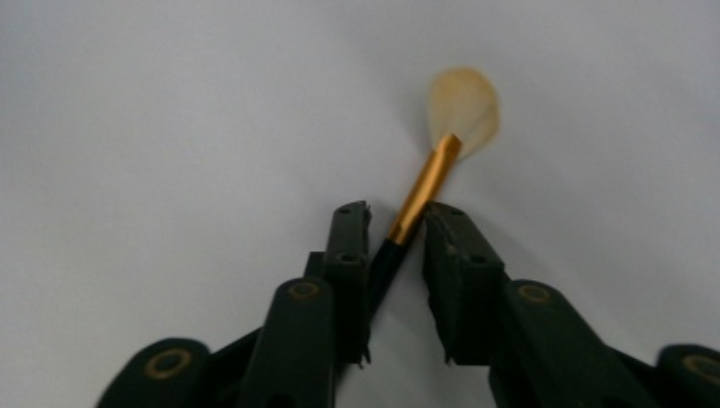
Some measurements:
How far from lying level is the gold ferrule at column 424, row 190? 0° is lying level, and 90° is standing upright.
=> 2°
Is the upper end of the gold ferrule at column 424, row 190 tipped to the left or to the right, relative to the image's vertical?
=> right
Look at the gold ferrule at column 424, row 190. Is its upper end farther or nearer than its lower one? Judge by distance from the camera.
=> farther
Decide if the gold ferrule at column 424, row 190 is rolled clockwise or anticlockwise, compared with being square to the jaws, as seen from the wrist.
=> clockwise
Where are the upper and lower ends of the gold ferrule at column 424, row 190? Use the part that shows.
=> column 455, row 135 and column 394, row 242
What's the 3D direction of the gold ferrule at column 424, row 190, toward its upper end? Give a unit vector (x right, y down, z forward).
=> x=0.50, y=-0.86, z=0.10
